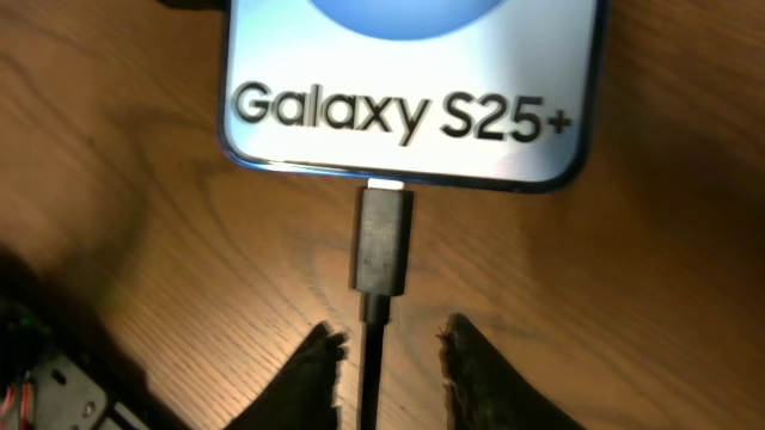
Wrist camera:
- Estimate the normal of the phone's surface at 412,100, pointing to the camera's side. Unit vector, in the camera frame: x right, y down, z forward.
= [-0.11, 0.07, -0.99]
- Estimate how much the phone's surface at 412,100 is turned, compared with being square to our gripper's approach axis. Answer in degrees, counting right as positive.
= -7
